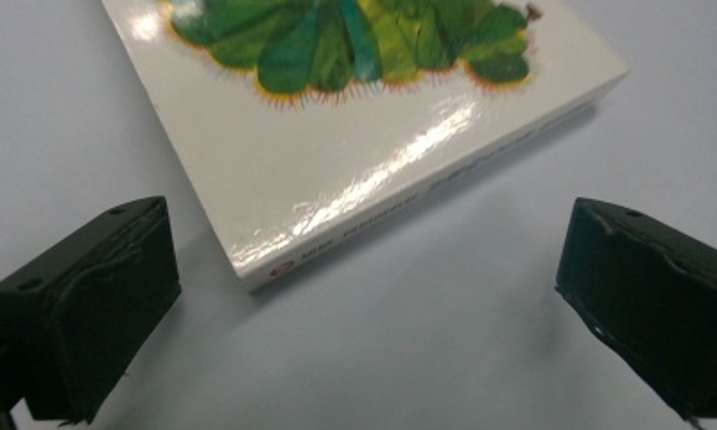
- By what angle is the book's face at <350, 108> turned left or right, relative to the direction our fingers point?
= 5° right
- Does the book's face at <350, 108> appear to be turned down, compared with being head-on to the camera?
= no
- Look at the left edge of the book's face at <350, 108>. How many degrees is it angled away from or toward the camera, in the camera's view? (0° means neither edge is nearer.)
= 6° toward
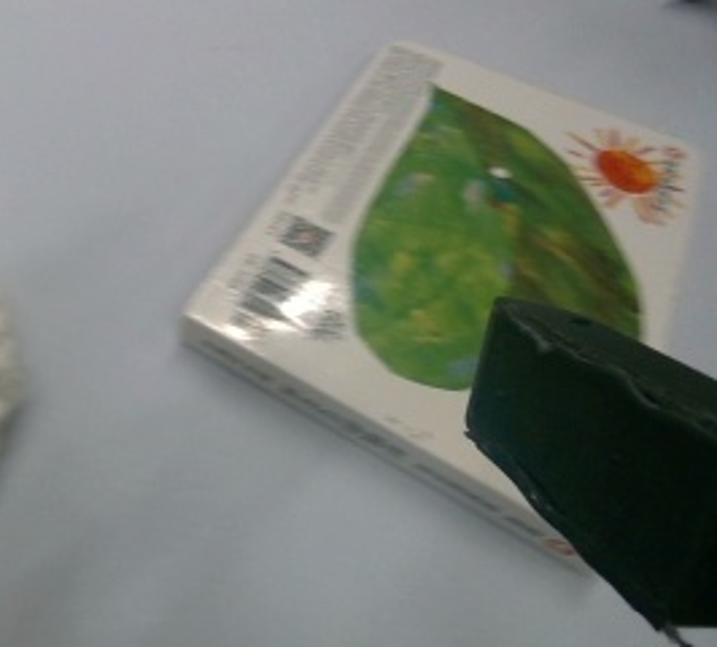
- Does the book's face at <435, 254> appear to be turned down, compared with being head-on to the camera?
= no
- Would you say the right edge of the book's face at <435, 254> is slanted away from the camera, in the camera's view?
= yes
